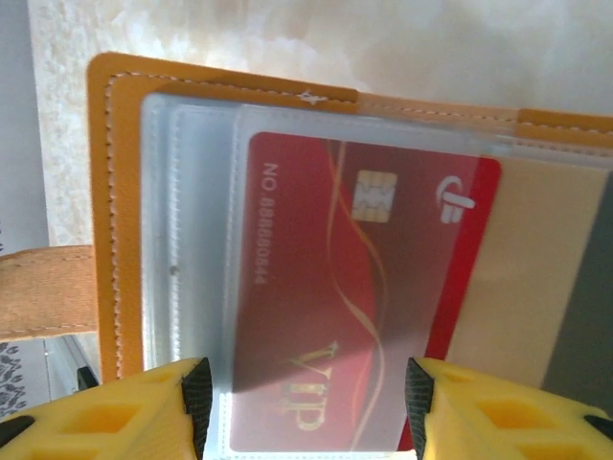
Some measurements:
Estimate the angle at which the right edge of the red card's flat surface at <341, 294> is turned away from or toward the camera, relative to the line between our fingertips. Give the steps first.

Normal (right, down, forward): (0.11, 0.37, -0.92)
Line between the fingertips: (1.00, 0.00, 0.00)
Result: away by 6°

